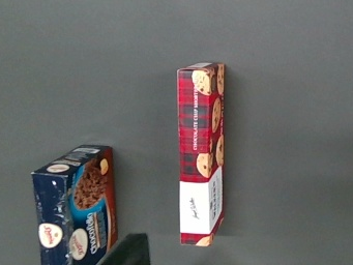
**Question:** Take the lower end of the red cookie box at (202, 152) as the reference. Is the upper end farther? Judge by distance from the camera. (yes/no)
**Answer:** No

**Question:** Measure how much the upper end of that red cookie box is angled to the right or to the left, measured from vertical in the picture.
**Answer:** 0 degrees

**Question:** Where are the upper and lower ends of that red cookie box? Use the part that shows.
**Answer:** (202, 62) and (201, 245)

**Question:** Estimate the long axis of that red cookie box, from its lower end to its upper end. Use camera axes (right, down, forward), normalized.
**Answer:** (-0.01, -0.98, -0.20)

